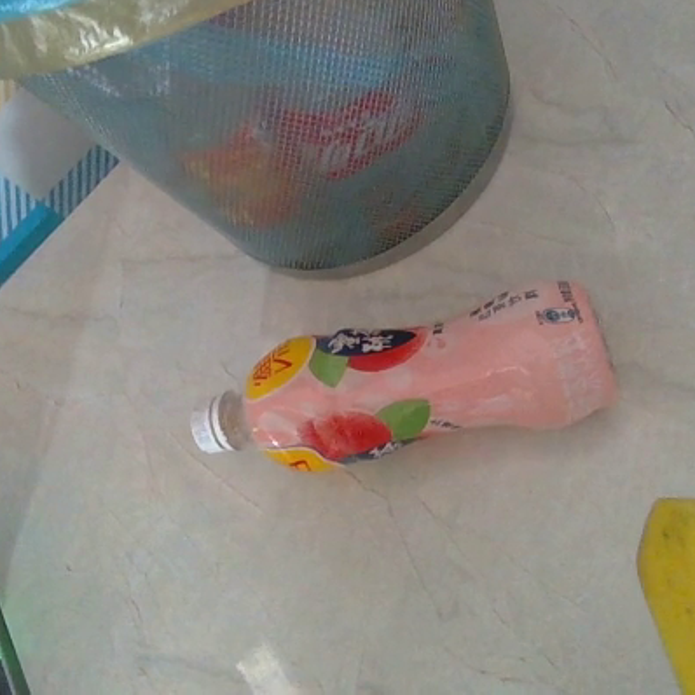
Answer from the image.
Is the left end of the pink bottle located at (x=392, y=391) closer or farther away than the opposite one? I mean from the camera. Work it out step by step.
Ends: left (x=193, y=435); right (x=604, y=344)
Axis, right to left (right, down, forward): (-0.93, 0.23, 0.27)
Result: farther away
